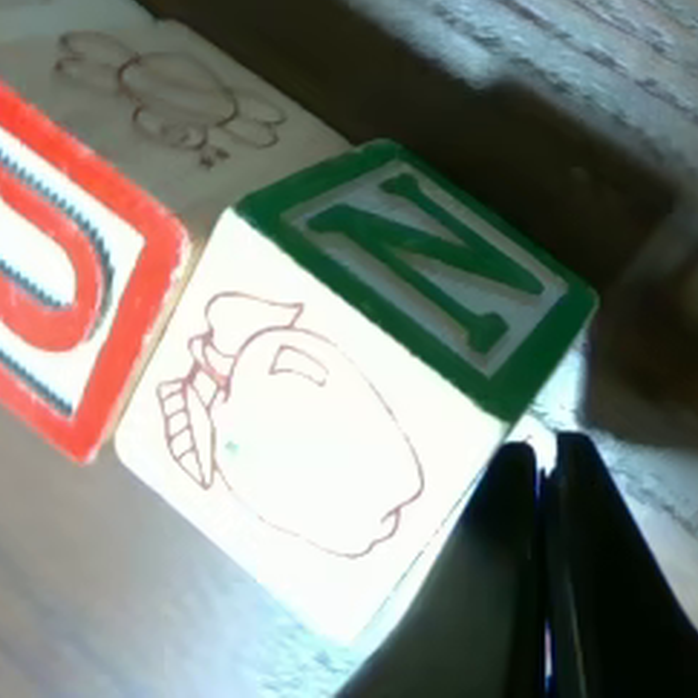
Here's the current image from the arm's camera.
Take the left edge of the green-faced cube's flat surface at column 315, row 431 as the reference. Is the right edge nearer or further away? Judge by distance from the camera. Nearer
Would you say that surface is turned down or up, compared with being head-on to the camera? Down
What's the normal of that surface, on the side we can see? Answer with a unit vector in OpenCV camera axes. x=-0.45, y=0.33, z=-0.83
